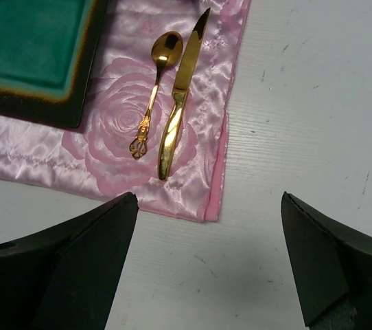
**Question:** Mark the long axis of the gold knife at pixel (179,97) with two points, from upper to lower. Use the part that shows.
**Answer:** (203,6) and (159,179)

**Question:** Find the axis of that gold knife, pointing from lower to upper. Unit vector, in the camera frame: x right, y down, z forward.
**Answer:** (0.24, -0.97, 0.04)

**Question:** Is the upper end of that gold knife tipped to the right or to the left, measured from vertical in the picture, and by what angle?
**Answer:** 14 degrees to the right

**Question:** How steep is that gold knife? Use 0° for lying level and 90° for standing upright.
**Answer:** 1 degree

